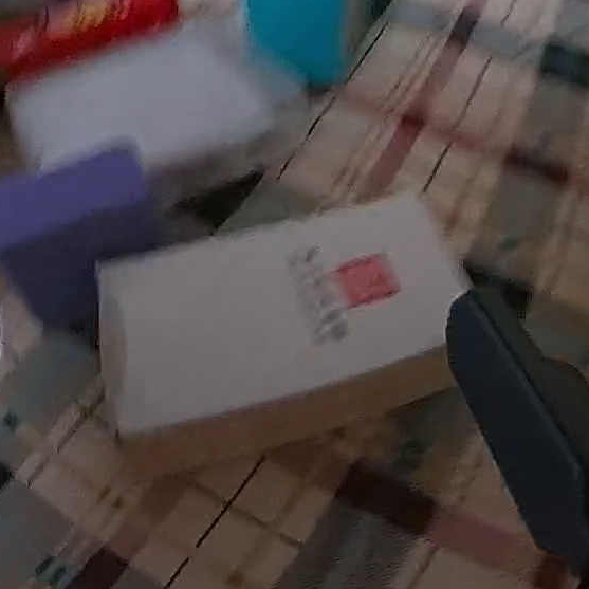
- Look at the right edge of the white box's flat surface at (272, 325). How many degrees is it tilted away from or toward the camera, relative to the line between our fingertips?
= toward by 5 degrees
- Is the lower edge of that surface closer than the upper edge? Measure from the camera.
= yes
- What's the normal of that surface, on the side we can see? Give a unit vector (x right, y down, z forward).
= x=0.02, y=-0.49, z=-0.87
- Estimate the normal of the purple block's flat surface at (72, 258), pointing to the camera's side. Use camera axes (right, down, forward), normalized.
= x=0.45, y=0.76, z=-0.47
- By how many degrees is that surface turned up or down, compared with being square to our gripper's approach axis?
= down by 25 degrees
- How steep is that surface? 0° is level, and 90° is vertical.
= 88 degrees
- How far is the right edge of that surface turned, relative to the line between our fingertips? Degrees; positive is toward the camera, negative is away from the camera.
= -23
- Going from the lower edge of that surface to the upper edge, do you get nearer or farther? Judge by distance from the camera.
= nearer
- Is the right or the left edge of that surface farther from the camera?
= right
